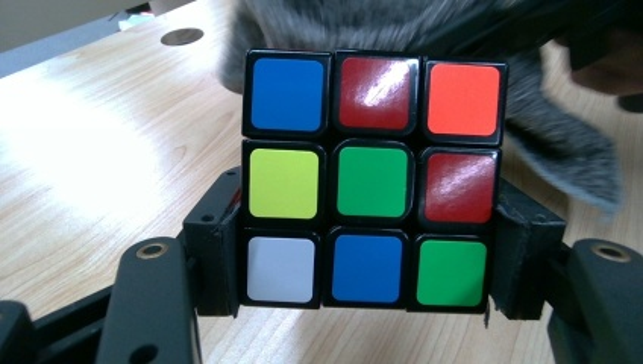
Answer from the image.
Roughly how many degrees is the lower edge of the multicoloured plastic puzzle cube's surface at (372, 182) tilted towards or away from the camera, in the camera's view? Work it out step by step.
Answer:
Normal (right, down, forward): (-0.03, 0.07, -1.00)
Result: Away from the camera by 4°.
